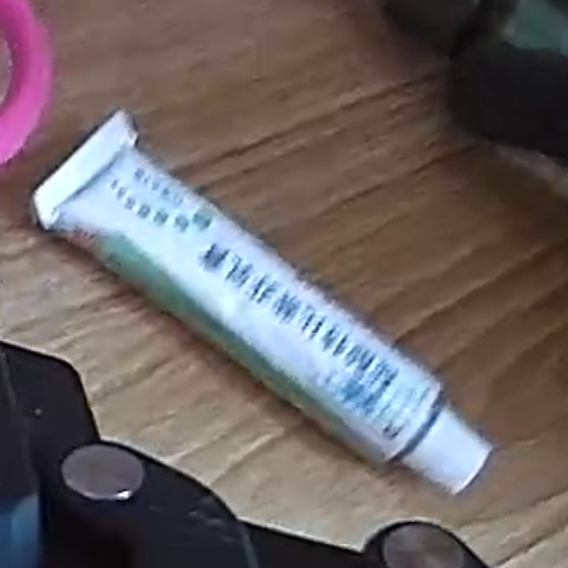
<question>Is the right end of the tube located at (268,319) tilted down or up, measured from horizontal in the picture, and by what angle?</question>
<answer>Down by 37 deg</answer>
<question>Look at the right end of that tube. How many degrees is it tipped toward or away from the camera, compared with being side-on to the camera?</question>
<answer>Toward the camera by 1 deg</answer>
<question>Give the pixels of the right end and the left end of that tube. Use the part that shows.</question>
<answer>(475,475) and (58,160)</answer>
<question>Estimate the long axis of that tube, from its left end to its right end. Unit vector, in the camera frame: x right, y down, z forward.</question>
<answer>x=0.80, y=0.59, z=-0.02</answer>
